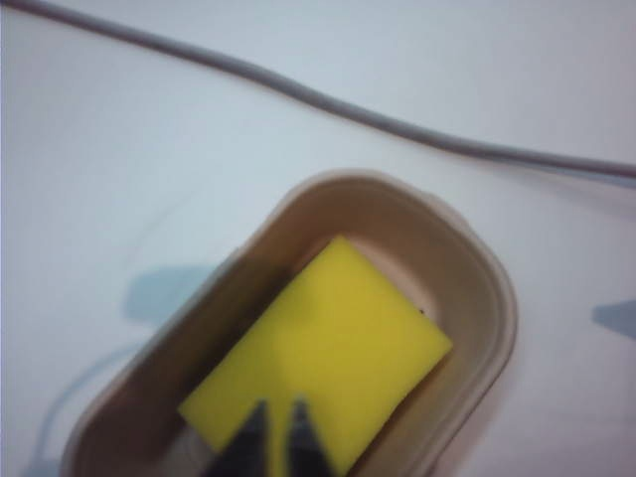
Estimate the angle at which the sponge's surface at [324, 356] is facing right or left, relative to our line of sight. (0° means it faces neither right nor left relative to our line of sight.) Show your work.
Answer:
Normal (right, down, forward): x=0.05, y=-0.22, z=-0.97
Result: Right by 3 degrees
